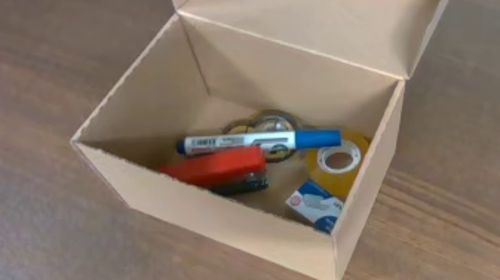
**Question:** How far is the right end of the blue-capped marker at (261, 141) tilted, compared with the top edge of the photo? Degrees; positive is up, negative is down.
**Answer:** 2

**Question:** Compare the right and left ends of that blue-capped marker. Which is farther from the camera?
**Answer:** left

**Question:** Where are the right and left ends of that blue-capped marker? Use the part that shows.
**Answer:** (340, 138) and (176, 144)

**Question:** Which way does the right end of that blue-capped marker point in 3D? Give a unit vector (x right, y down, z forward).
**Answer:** [0.98, -0.04, -0.18]

